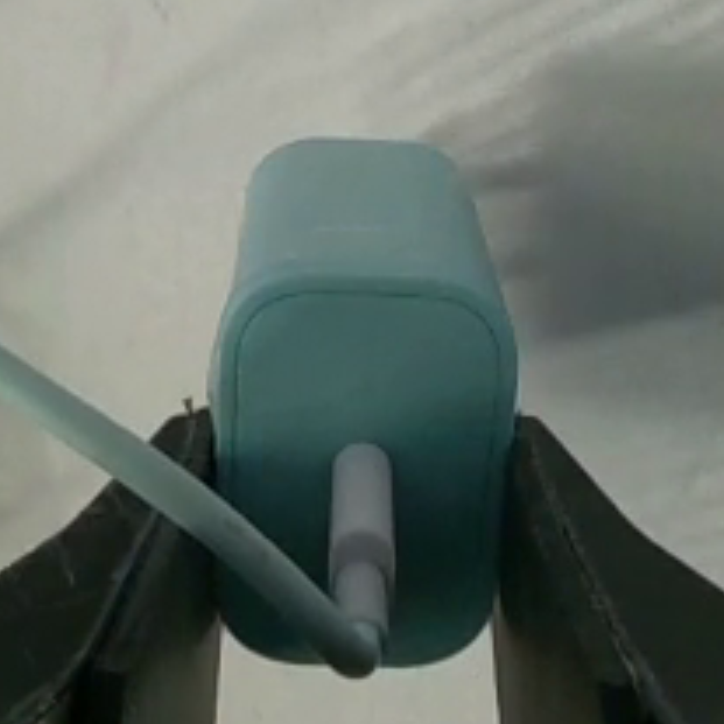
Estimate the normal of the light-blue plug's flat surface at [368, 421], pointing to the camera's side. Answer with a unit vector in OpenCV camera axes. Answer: x=0.03, y=0.37, z=-0.93
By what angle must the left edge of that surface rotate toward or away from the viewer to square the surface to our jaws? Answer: turn it away from the viewer by 3 degrees
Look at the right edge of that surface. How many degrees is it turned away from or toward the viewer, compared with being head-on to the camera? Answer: away by 2 degrees
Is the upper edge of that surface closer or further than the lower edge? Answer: closer
